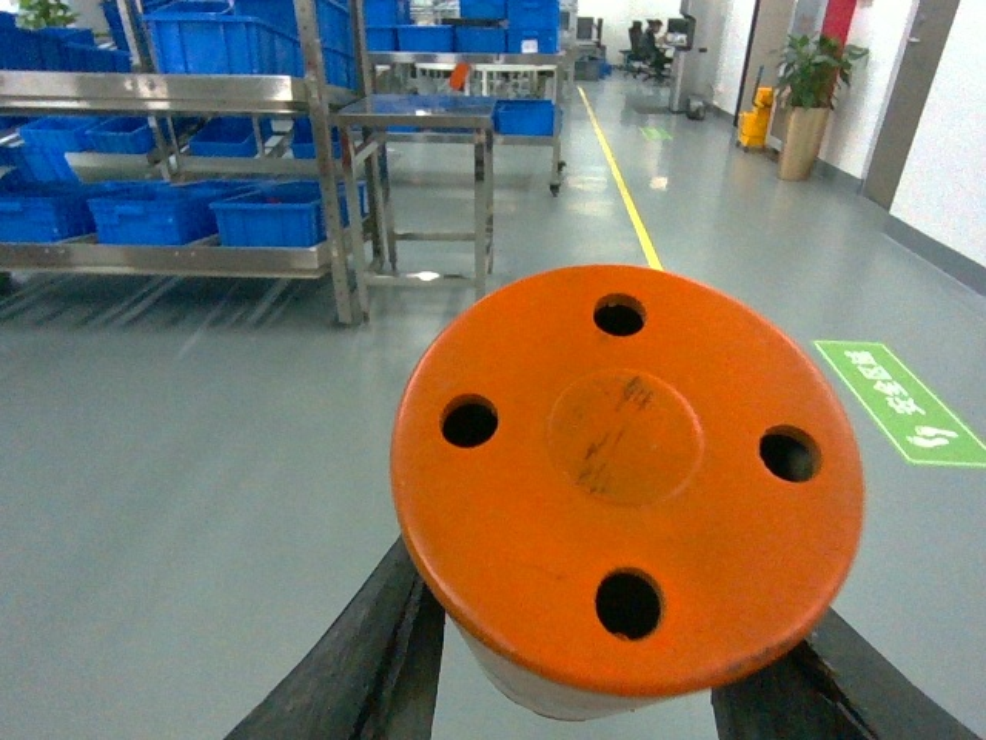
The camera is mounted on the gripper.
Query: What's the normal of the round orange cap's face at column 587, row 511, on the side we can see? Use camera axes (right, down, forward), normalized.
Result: (-0.04, -0.13, -0.99)
